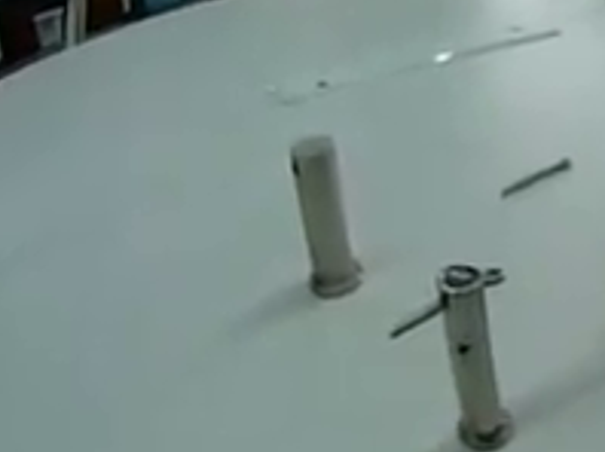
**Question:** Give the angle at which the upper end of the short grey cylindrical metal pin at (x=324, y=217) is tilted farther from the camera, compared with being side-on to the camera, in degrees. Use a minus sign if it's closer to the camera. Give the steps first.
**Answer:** Ends: upper (x=311, y=137); lower (x=341, y=295)
Axis, lower to upper (right, down, forward): (-0.21, -0.86, -0.47)
Result: -28

